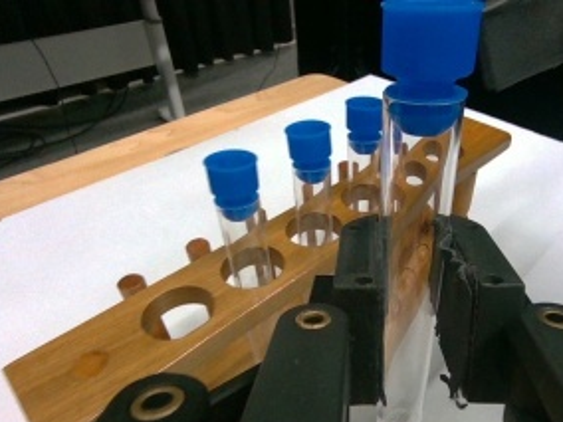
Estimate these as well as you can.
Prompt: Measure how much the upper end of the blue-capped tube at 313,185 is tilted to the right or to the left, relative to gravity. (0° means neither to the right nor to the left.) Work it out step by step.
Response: Ends: upper 311,121; lower 315,246
Axis, lower to upper (right, down, forward): x=-0.07, y=-0.81, z=-0.58
Up: x=-0.09, y=-0.80, z=-0.60
Result: 1° to the right

